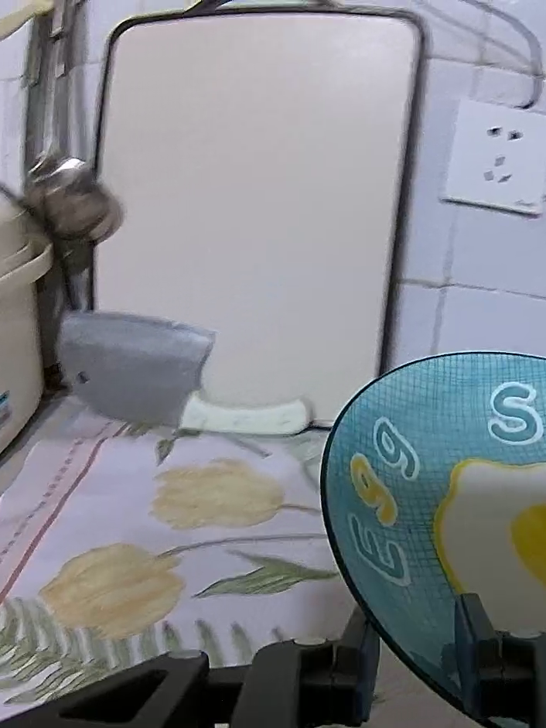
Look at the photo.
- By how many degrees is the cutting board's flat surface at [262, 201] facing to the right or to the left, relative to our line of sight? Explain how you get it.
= Normal (right, down, forward): x=-0.21, y=0.26, z=-0.94
Result: 14° left
